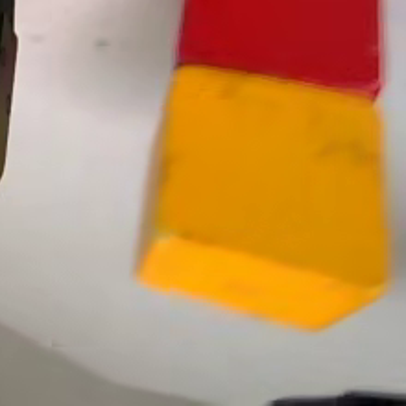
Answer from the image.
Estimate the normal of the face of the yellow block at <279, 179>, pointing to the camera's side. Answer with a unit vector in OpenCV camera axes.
x=0.15, y=-0.34, z=-0.93

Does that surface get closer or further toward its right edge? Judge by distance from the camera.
Further.

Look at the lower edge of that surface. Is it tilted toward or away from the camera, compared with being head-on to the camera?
Toward.

